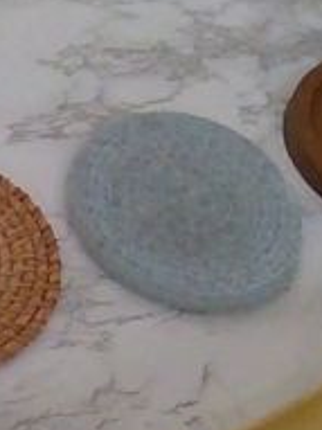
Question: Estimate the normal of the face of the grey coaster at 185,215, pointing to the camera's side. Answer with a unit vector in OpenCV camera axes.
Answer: x=0.26, y=-0.61, z=-0.74

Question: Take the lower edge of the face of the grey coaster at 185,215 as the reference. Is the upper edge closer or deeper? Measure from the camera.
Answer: deeper

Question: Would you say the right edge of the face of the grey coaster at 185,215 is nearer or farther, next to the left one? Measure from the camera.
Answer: farther

